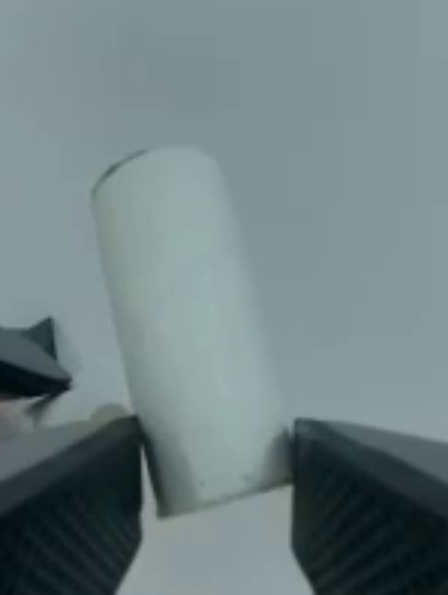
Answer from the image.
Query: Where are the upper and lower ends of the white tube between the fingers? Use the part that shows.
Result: x=149, y=150 and x=232, y=500
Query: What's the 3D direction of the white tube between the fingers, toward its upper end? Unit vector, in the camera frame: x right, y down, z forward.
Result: (-0.25, -0.96, 0.14)
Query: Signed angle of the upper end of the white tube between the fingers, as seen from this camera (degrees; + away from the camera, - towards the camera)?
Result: 7
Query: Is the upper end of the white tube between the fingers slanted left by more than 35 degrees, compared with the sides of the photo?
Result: no
